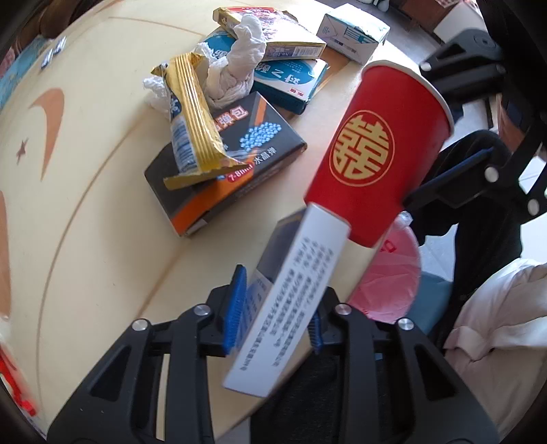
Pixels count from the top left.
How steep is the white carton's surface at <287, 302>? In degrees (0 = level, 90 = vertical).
2°.
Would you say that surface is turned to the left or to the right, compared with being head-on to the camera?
Right.
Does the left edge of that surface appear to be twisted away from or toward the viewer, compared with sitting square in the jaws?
Toward.
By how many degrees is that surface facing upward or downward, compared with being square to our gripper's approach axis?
Up by 23°.
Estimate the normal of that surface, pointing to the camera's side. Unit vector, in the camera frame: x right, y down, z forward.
[0.17, -0.13, -0.98]
